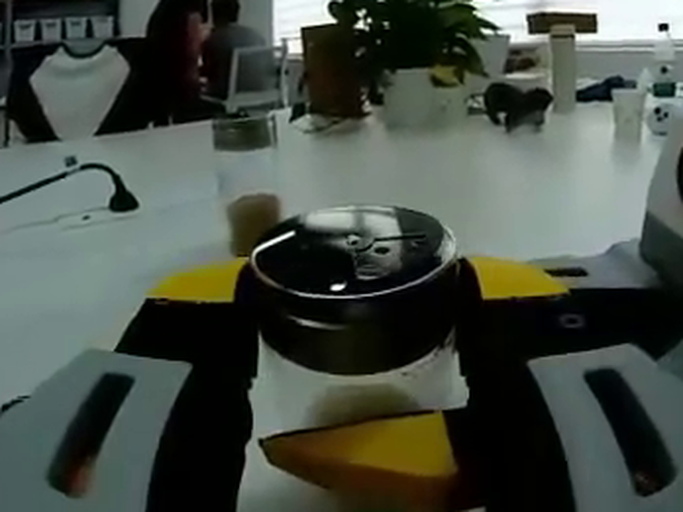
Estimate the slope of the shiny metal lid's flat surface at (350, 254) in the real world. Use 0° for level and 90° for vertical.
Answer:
10 degrees
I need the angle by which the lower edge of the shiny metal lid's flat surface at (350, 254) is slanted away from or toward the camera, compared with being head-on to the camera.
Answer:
Toward by 52 degrees
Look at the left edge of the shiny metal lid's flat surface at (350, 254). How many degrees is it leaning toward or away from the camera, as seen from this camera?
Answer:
Away by 3 degrees
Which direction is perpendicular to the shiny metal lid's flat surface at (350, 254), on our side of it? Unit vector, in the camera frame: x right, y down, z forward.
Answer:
x=-0.04, y=-0.79, z=-0.62
